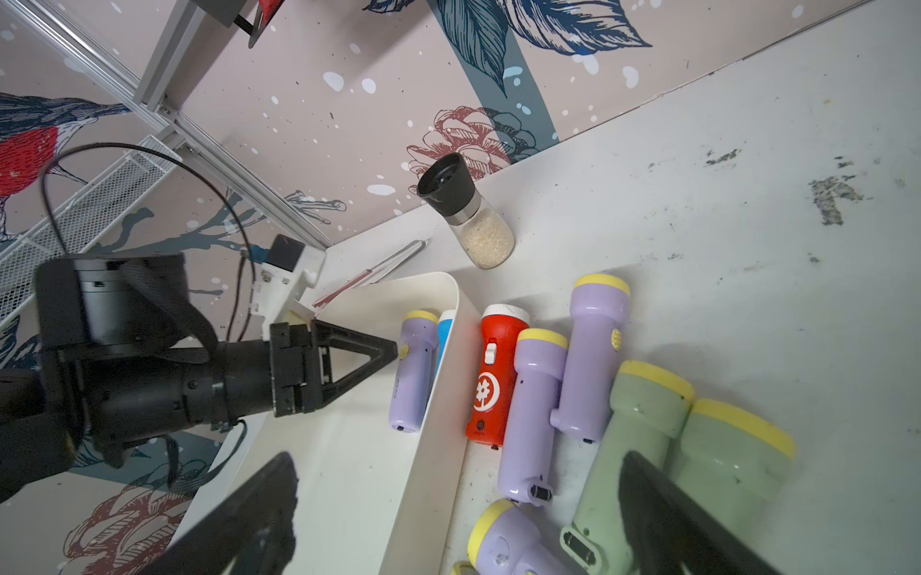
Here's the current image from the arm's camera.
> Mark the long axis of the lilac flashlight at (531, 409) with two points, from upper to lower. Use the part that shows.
(543, 329) and (519, 502)
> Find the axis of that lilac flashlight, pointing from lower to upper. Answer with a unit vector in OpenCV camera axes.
x=0.25, y=-0.87, z=0.42
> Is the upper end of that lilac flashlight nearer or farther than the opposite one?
Farther
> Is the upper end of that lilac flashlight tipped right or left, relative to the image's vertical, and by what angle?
8 degrees right
